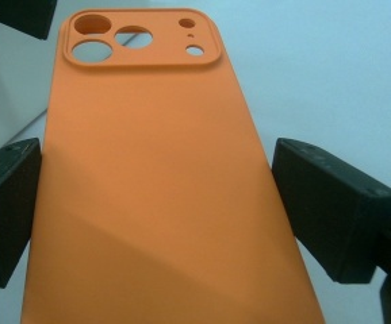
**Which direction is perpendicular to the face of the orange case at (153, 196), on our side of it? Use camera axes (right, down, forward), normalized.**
[0.16, -0.52, -0.84]

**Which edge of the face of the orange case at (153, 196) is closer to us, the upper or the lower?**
Lower.

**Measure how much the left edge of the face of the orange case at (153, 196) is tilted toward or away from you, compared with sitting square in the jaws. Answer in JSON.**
{"direction": "away", "degrees": 1}

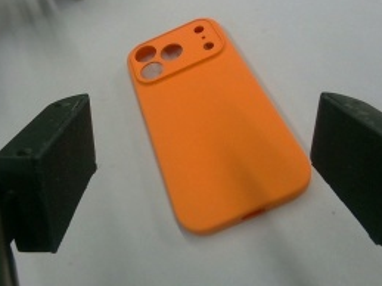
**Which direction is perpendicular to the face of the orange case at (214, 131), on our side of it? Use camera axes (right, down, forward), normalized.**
[-0.24, -0.47, -0.85]

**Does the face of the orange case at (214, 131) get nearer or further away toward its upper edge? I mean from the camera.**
Further away.

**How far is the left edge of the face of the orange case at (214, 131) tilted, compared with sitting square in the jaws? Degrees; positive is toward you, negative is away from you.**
-16

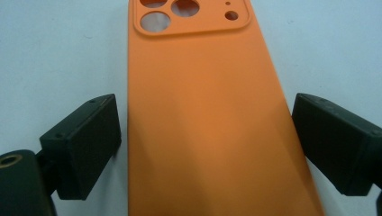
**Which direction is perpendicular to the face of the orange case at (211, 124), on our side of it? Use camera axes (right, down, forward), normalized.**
[0.00, -0.41, -0.91]

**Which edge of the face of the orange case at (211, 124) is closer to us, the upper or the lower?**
Lower.

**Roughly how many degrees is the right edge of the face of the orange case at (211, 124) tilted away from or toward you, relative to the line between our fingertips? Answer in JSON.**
{"direction": "toward", "degrees": 1}

